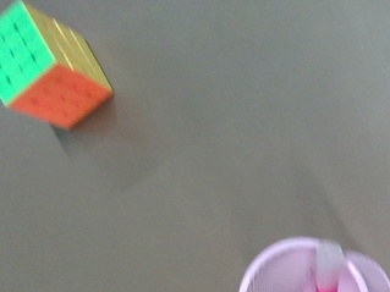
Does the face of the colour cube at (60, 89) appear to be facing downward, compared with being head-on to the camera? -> Yes.
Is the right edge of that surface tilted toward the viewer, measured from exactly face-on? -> No.
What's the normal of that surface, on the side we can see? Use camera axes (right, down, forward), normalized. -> [0.39, 0.77, -0.50]
